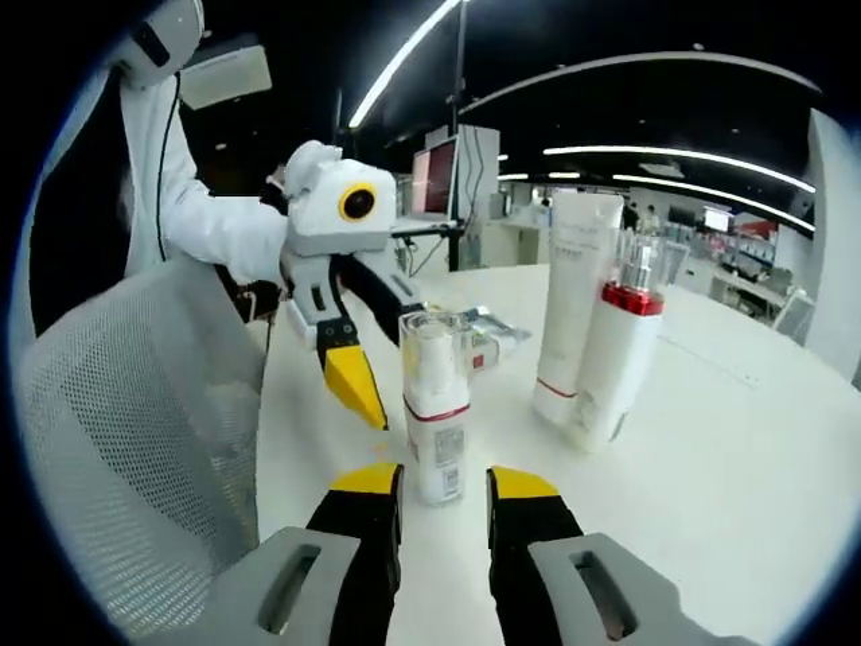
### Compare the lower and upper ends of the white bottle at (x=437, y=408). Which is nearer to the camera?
upper

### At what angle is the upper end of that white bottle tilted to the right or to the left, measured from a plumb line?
1° left

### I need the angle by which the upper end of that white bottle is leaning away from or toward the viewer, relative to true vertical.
6° away

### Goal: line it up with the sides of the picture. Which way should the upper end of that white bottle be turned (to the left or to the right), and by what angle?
turn it 3° right

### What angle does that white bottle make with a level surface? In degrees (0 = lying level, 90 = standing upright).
84°

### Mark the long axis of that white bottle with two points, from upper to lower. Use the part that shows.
(x=433, y=312) and (x=442, y=503)

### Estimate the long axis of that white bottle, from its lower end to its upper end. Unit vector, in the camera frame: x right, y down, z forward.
x=-0.04, y=-0.95, z=-0.30

